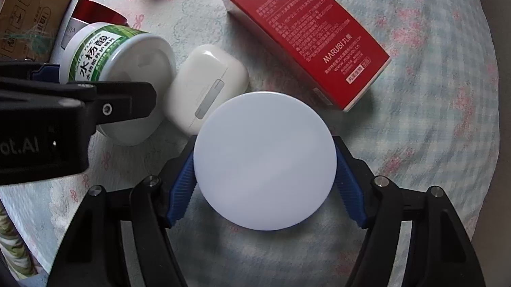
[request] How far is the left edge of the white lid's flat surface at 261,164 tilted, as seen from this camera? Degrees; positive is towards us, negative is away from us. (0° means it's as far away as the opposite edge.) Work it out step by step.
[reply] Normal (right, down, forward): (-0.14, 0.04, -0.99)
Result: -7
